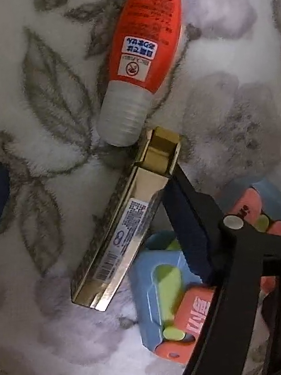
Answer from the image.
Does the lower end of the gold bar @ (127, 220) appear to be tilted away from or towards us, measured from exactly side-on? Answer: Away from us.
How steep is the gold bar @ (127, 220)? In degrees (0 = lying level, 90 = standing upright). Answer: 0 degrees.
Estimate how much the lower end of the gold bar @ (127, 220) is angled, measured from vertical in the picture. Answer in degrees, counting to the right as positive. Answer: -26
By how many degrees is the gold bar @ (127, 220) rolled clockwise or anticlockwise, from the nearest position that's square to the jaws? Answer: 26 degrees clockwise.
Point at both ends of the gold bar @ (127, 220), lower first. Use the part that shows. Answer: (81, 306) and (167, 129)
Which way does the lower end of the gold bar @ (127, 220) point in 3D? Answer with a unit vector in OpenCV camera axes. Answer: [-0.40, 0.91, 0.07]
